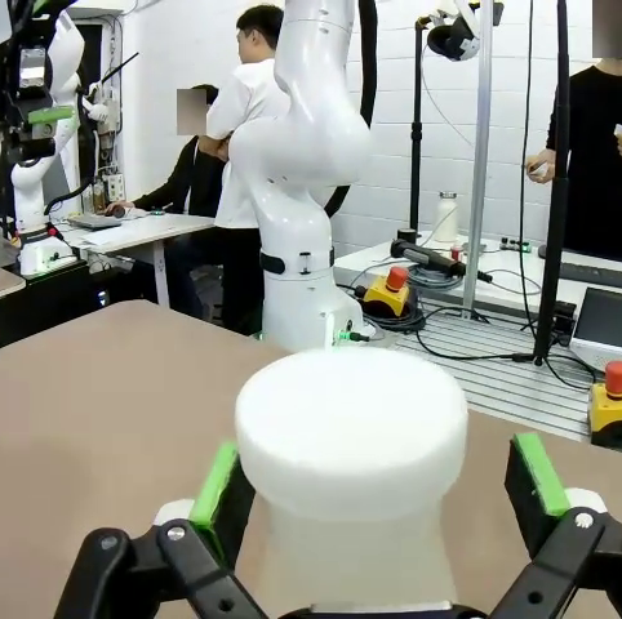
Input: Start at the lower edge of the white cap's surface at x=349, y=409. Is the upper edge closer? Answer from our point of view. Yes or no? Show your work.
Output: Normal (right, down, forward): x=-0.02, y=-0.92, z=-0.38
Result: No
